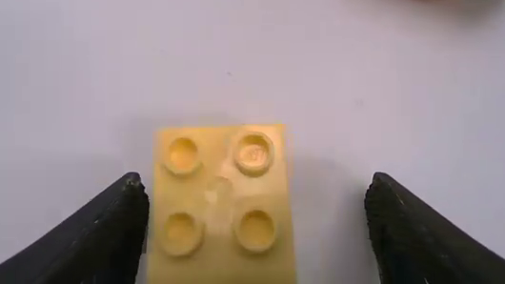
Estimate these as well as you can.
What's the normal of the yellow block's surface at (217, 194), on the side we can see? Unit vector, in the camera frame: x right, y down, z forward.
x=0.13, y=-0.34, z=-0.93

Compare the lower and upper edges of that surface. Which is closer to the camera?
The lower edge.

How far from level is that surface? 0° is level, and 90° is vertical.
10°.

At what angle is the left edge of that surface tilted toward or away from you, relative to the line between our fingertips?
8° toward me.

